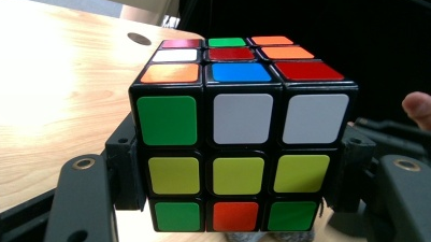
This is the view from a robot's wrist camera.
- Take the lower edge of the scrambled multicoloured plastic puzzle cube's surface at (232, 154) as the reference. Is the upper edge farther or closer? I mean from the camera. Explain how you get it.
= Normal (right, down, forward): (0.02, 0.46, -0.89)
Result: Closer
